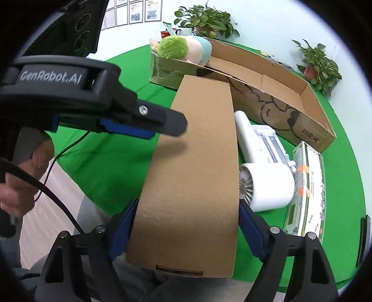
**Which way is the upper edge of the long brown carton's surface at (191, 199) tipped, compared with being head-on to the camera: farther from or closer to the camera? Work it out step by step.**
Normal (right, down, forward): (0.04, -0.61, -0.79)
Result: Farther

